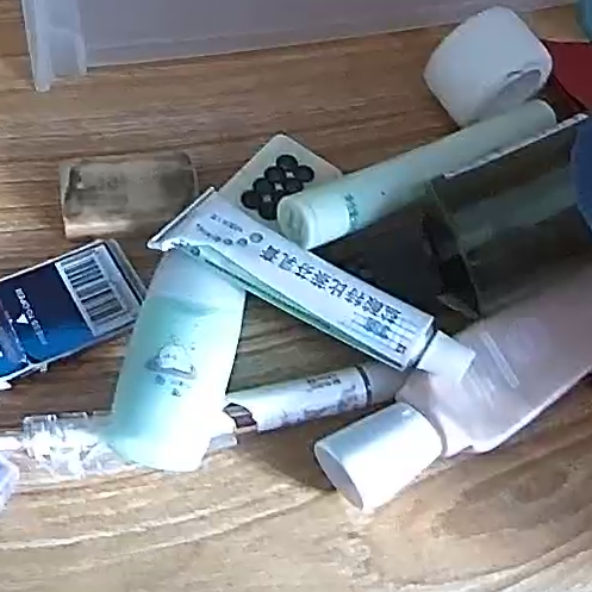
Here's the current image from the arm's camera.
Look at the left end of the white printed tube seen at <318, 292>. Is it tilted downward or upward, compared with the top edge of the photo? Up
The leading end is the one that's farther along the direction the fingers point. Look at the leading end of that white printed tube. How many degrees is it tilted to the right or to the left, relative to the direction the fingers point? Left by 57°
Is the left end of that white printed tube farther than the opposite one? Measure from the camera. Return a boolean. True
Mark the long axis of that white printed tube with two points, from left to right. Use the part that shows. <175, 205> and <466, 370>
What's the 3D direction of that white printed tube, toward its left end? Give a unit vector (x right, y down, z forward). x=-0.83, y=-0.52, z=0.20
